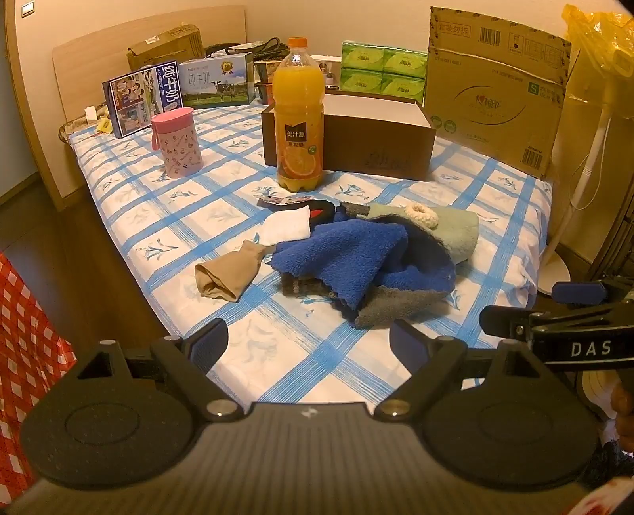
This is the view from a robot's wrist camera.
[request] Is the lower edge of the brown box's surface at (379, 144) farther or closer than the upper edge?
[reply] farther
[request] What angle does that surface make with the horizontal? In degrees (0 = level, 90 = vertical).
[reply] 90°
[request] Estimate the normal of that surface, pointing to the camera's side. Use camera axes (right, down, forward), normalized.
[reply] [-0.14, 0.69, -0.71]
